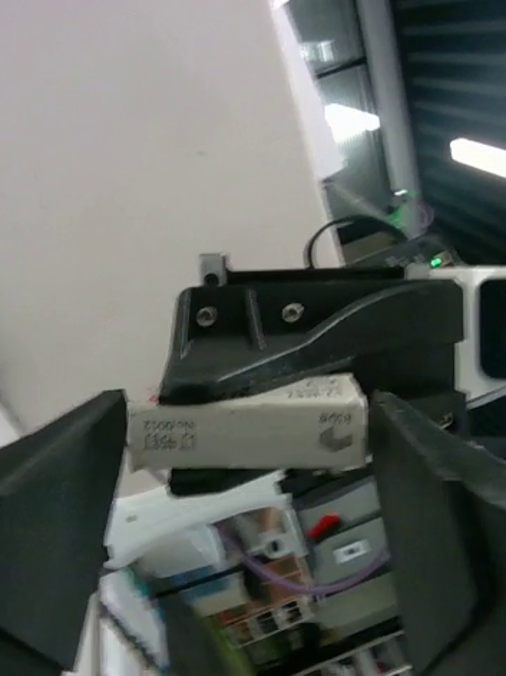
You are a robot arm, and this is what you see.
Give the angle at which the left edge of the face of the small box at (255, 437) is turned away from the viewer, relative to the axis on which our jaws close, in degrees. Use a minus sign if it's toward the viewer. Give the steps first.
Normal (right, down, forward): [0.06, 0.10, -0.99]
Line between the fingertips: [1.00, -0.01, -0.02]
Result: -5
